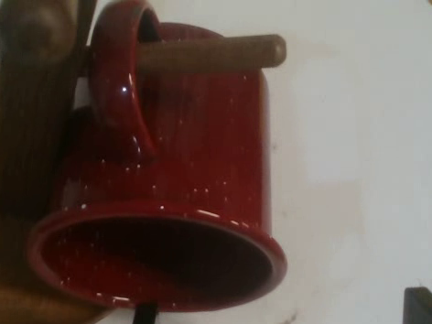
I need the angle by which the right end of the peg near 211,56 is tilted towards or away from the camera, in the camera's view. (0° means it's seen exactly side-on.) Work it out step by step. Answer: Ends: right 286,50; left 137,61
Axis, left to right (right, down, forward): (0.99, -0.02, -0.14)
Result: 8° towards the camera
